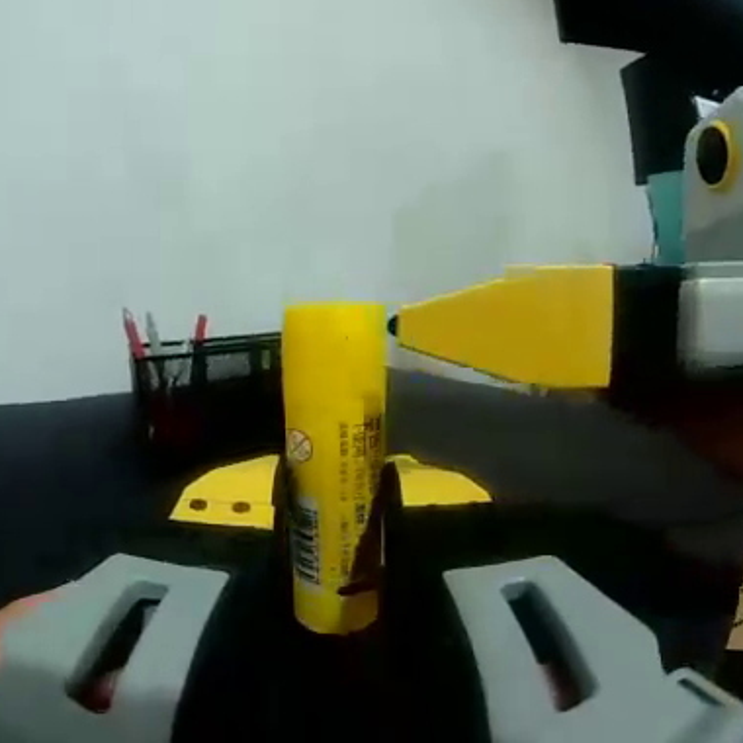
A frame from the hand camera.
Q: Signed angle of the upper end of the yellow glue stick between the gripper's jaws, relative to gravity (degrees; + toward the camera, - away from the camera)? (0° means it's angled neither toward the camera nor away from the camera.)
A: -7
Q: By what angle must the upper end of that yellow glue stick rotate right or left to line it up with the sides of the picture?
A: turn it 1 degree left
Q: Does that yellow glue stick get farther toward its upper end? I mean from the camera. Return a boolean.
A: false
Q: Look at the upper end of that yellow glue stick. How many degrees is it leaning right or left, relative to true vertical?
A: 3 degrees right
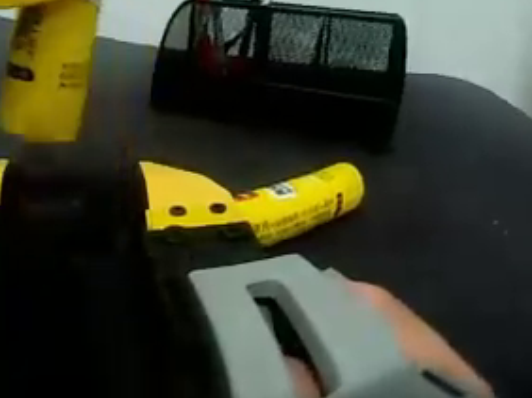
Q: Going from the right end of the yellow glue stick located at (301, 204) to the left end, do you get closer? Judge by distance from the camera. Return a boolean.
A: true
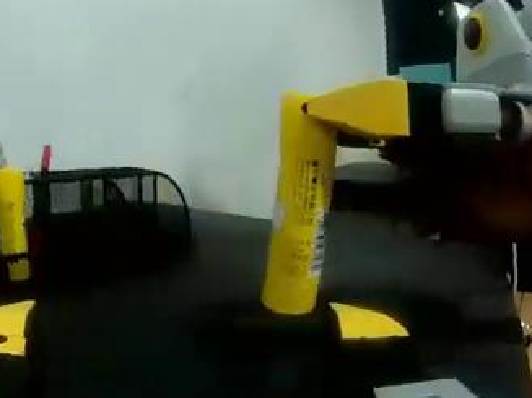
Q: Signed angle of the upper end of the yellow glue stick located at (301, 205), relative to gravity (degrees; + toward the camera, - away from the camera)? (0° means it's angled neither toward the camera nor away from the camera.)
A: -1
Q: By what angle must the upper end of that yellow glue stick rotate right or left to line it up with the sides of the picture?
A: turn it 5 degrees left
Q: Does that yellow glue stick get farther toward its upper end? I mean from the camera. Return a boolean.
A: false
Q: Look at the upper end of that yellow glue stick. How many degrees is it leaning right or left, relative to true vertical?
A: 1 degree right
